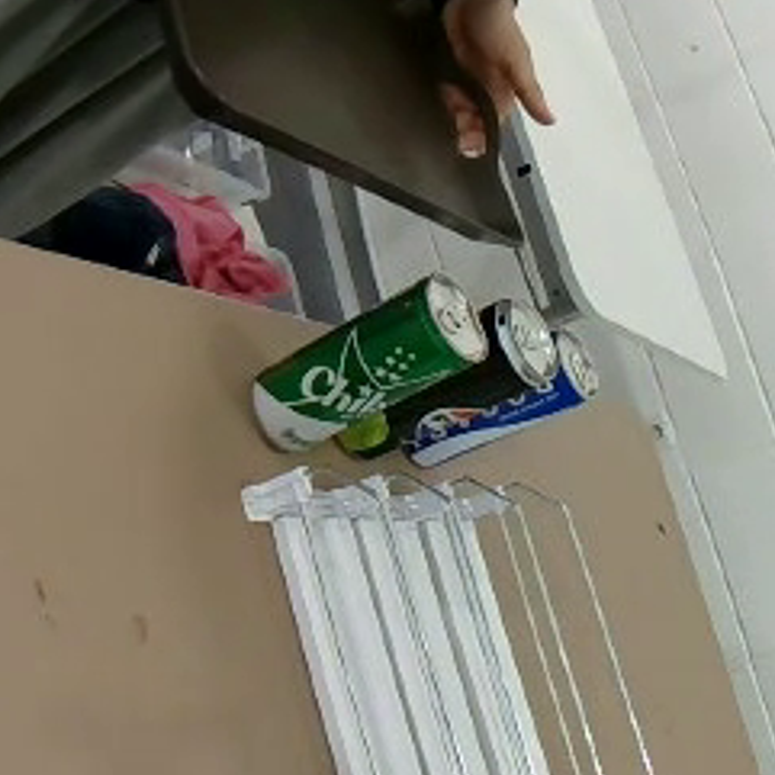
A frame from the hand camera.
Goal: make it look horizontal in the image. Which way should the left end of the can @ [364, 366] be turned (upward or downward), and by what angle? Turn it 28° upward.
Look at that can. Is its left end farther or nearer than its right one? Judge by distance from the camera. Farther.
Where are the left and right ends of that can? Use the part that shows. [259, 424] and [471, 310]
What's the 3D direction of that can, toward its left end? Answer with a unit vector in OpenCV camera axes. (-0.78, 0.40, 0.47)
